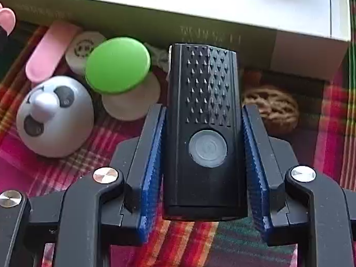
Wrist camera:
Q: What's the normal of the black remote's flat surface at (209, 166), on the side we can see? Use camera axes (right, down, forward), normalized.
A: x=0.05, y=-0.22, z=-0.97
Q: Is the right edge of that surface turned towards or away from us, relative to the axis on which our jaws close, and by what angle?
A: 6 degrees away from us
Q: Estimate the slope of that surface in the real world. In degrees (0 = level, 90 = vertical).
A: 15 degrees
